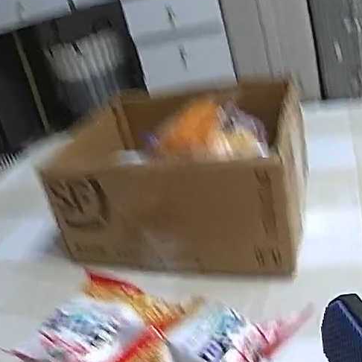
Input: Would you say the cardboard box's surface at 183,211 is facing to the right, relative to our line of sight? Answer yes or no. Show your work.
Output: Normal (right, down, forward): (-0.31, 0.50, -0.81)
Result: no
